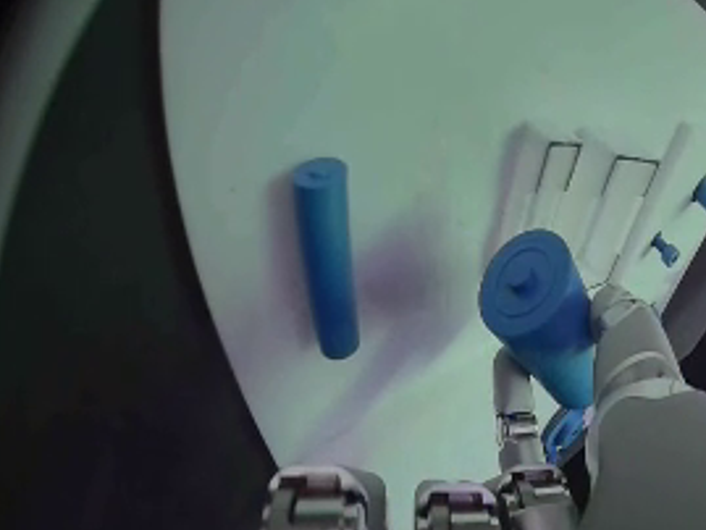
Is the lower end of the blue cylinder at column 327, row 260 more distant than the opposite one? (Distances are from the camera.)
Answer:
Yep.
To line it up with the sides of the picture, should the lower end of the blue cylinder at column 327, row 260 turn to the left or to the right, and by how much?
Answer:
Turn it to the left by 7°.
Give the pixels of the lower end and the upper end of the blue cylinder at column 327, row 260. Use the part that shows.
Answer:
column 342, row 358 and column 319, row 158
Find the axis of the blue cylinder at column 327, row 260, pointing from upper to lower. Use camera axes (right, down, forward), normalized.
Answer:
[0.10, 0.80, 0.59]
